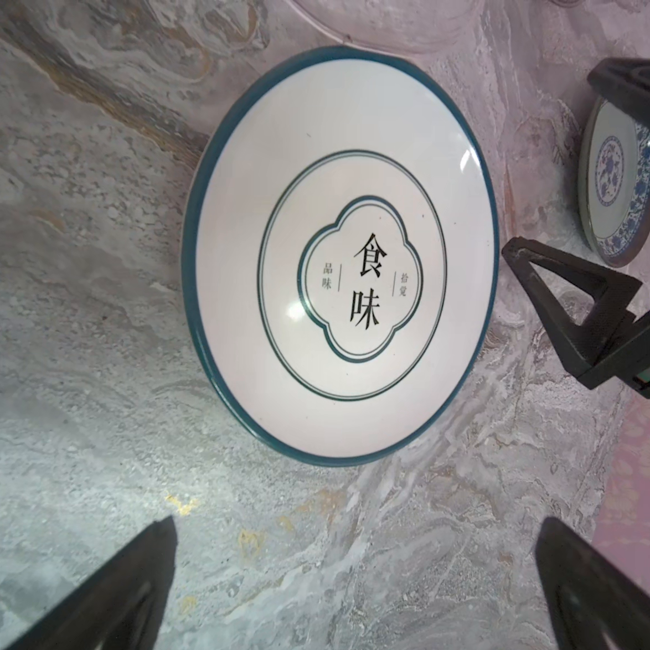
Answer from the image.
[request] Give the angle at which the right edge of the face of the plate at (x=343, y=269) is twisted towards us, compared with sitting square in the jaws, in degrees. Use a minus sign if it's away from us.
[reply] -34
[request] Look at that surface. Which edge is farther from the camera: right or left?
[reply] right
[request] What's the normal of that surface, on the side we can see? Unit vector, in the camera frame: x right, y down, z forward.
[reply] x=0.50, y=0.17, z=-0.85
